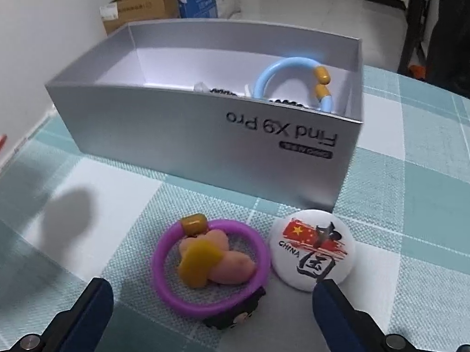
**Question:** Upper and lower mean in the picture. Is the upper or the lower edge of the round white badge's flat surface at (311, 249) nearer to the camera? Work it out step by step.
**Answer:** Normal (right, down, forward): [-0.15, -0.60, -0.79]
Result: The lower edge

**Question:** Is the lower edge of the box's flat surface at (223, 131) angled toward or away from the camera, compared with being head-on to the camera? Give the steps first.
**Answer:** Normal (right, down, forward): [-0.35, 0.71, -0.61]
Result: Away from the camera

